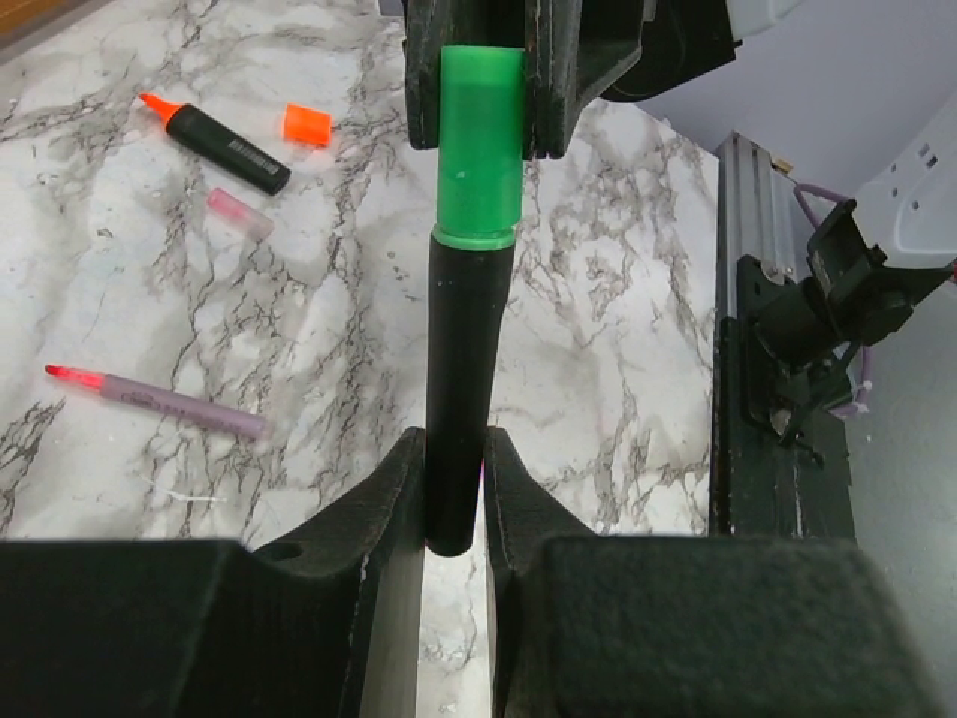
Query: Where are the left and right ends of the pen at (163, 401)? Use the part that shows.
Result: (45, 368) and (265, 430)
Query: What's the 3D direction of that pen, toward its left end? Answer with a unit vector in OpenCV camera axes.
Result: [-0.92, -0.31, -0.26]
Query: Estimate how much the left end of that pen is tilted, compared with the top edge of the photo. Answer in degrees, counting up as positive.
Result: 16
